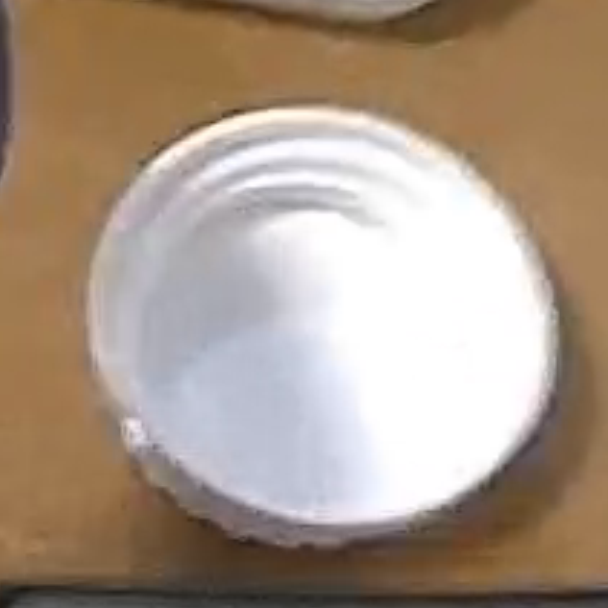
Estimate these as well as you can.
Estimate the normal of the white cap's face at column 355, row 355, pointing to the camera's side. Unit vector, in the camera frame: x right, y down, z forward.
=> (-0.02, -0.41, -0.91)
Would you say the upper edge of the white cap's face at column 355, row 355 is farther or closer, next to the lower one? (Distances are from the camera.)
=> Farther
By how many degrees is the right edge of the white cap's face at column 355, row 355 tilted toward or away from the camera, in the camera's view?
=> 0°
